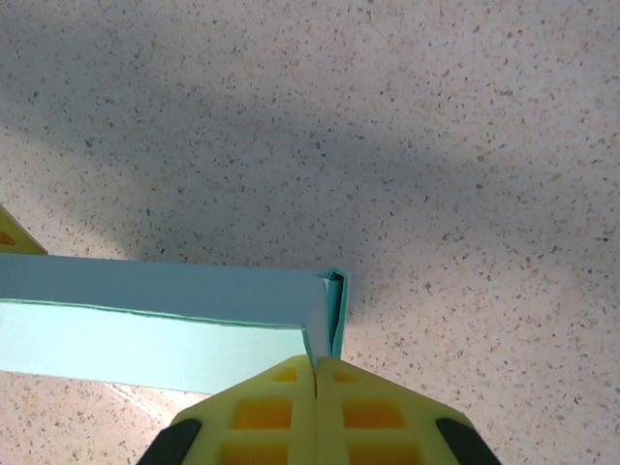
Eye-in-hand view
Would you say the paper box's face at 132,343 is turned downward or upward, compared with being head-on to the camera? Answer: downward
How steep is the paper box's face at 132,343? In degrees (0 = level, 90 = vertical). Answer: 40 degrees
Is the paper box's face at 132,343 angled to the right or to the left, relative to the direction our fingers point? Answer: to the left
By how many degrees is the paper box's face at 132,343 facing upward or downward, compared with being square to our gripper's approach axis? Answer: 7 degrees downward
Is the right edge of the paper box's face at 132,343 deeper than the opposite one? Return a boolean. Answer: false
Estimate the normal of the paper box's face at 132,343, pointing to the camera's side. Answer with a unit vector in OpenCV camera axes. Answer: [-0.16, 0.54, -0.83]
